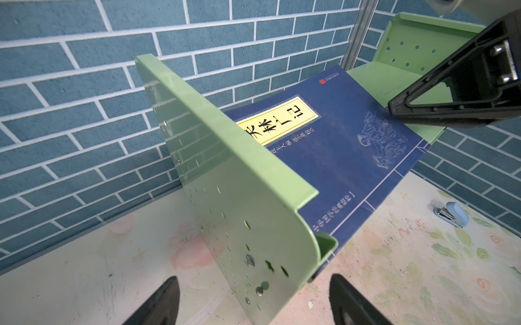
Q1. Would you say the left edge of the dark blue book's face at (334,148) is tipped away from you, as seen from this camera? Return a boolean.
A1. false

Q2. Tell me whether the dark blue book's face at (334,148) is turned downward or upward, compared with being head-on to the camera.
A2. up

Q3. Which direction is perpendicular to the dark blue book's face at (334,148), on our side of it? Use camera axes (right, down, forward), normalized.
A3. (0.15, -0.55, -0.83)

